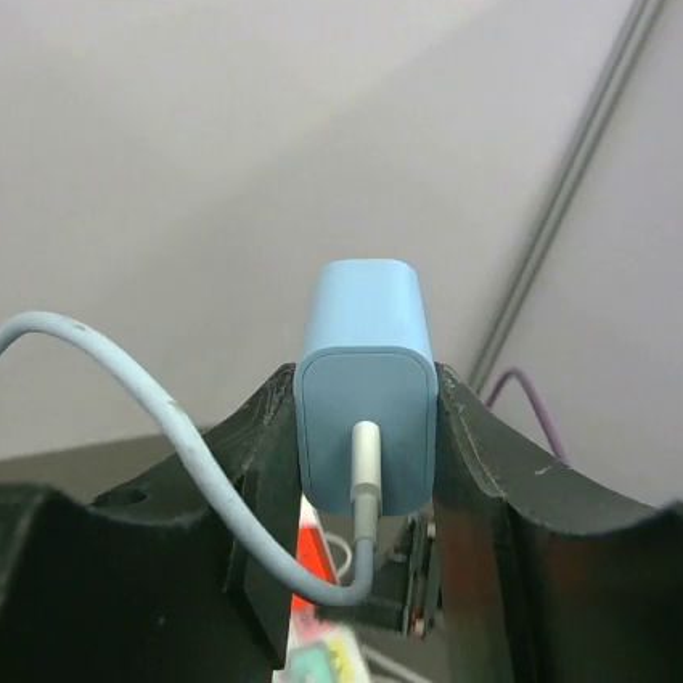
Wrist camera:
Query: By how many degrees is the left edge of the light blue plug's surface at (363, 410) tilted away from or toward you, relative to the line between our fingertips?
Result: Toward by 2 degrees
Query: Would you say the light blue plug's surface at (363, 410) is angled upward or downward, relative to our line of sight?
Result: Down
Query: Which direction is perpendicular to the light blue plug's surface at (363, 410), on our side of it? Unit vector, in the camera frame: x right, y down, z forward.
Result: [-0.02, 0.37, -0.93]
